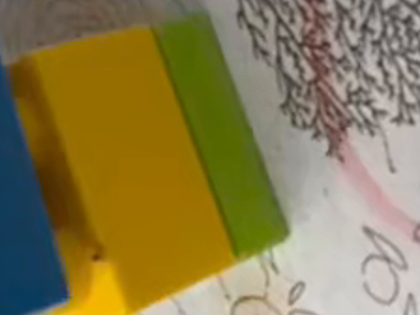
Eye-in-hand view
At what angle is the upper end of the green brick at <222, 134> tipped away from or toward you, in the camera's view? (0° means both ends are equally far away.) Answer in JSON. {"direction": "away", "degrees": 3}
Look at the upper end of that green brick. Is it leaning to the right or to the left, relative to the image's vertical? left
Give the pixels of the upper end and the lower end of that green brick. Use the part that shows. <177, 17> and <266, 251>
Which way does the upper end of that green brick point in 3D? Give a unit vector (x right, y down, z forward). [-0.38, -0.93, 0.03]
